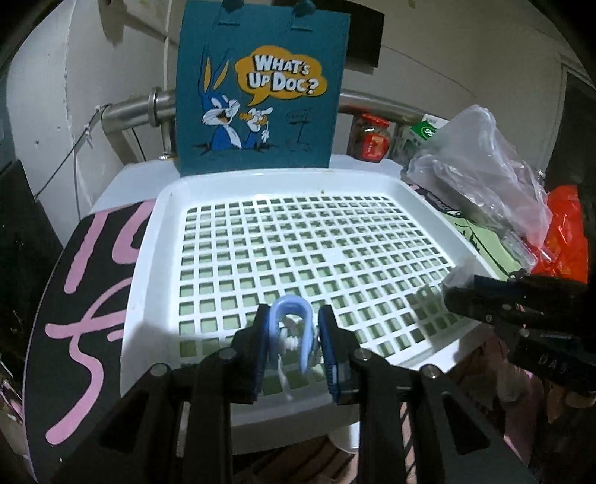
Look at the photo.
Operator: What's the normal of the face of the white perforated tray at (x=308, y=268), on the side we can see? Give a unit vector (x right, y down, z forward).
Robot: [0.12, -0.75, -0.65]
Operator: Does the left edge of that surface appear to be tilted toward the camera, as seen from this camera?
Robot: yes
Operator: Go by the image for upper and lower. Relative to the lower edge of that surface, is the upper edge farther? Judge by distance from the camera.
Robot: yes
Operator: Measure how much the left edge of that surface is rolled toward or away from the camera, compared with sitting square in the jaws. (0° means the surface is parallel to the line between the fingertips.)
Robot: toward by 5 degrees
